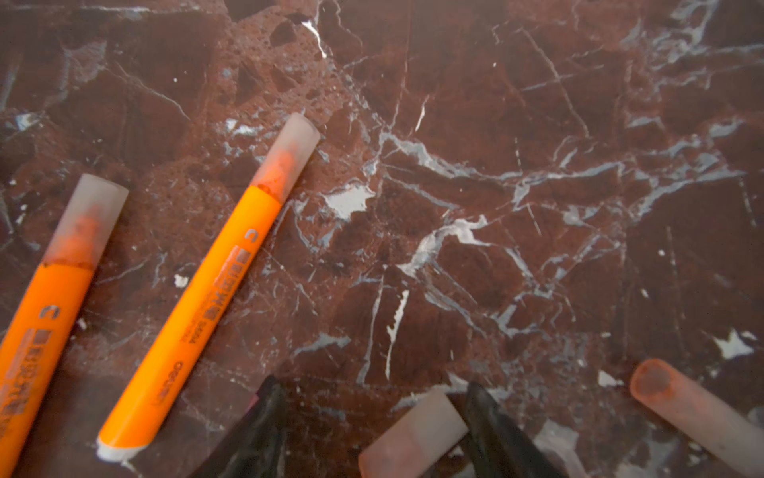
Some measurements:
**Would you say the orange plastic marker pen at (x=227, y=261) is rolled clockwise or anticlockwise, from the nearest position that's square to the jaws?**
clockwise

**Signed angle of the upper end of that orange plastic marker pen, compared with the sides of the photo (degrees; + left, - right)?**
-30

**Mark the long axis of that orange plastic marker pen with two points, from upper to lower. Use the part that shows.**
(x=308, y=120) and (x=112, y=462)

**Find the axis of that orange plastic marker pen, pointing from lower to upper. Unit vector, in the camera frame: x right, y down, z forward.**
[0.41, -0.87, 0.26]

